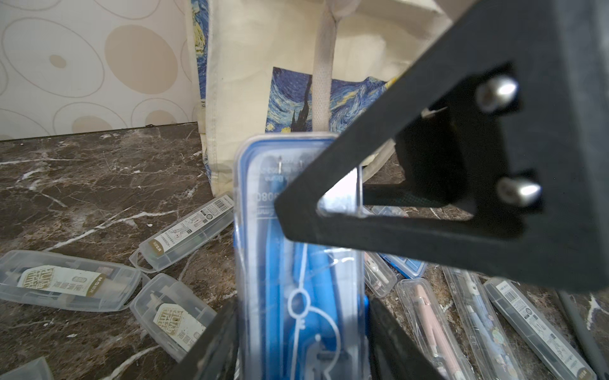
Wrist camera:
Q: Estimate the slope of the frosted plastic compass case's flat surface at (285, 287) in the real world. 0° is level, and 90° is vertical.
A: 43°
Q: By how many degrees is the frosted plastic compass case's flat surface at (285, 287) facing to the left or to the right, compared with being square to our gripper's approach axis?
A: 0°
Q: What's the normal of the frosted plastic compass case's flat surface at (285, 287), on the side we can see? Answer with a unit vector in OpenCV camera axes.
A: x=0.01, y=-0.03, z=-1.00
